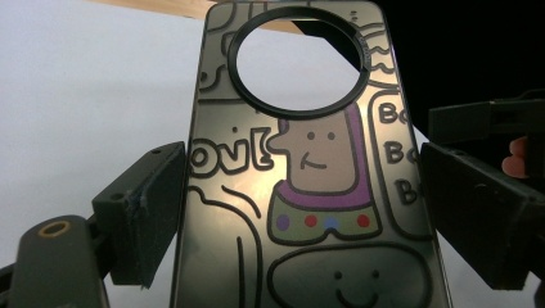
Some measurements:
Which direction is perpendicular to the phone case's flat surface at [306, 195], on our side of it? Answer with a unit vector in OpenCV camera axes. [-0.01, -0.41, -0.91]
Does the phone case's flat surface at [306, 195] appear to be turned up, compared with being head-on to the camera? Yes.
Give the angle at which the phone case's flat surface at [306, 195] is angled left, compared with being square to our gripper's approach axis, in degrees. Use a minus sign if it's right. 1
